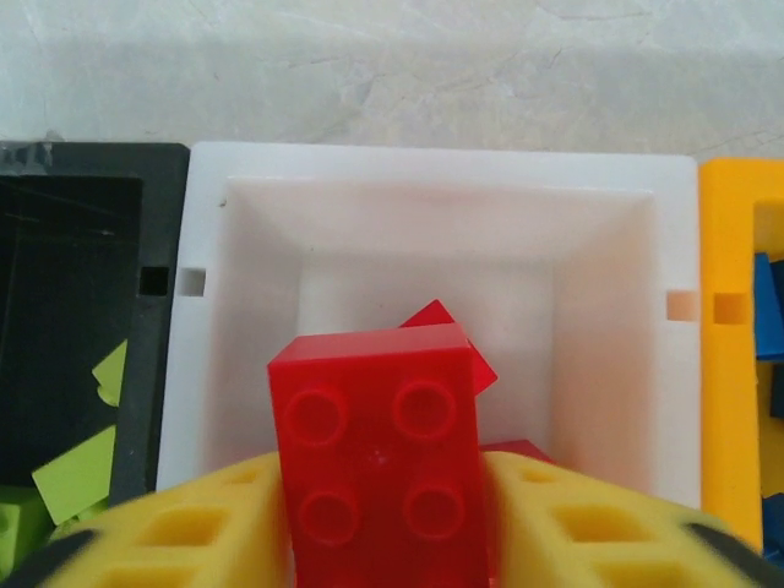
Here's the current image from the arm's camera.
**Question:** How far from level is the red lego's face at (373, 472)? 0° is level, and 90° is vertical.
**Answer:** 14°.

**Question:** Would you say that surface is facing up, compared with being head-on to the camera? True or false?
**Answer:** False.

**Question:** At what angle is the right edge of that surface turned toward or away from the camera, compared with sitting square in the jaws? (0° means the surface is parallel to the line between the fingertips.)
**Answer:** 1° toward the camera.

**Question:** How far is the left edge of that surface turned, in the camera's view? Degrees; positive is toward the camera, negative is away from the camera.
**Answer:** -2

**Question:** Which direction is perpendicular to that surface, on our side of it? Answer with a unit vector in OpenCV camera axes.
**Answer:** x=0.00, y=0.11, z=-0.99

